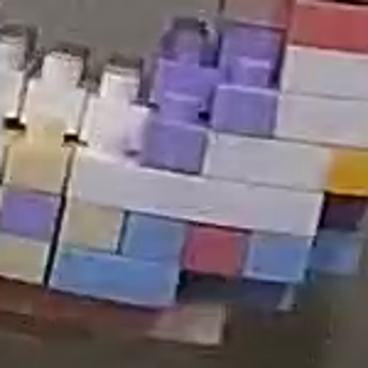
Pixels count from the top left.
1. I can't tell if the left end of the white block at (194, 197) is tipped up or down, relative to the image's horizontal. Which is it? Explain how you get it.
Ends: left (69, 173); right (320, 216)
Result: Up
